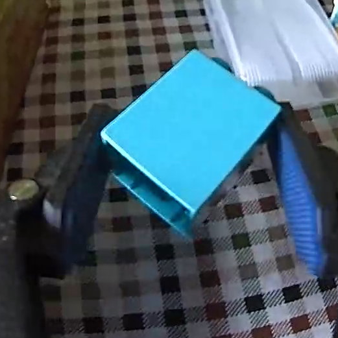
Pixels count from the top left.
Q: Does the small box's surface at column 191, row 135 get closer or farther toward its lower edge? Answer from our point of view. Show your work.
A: Normal (right, down, forward): x=0.04, y=-0.34, z=-0.94
Result: closer
